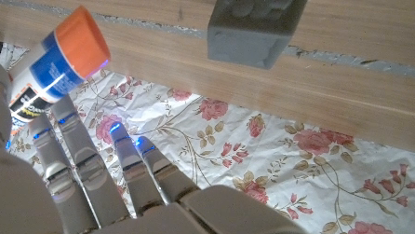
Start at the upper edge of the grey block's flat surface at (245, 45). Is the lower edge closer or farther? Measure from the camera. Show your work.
Normal (right, down, forward): (-0.29, 0.94, -0.20)
Result: farther
